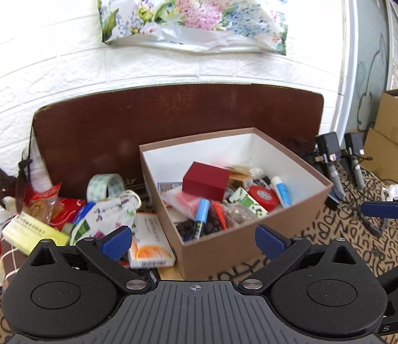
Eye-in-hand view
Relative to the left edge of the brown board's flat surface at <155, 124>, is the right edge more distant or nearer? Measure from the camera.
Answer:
More distant
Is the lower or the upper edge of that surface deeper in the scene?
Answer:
Lower
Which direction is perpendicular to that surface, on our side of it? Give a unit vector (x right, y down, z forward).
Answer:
x=0.41, y=0.46, z=-0.79
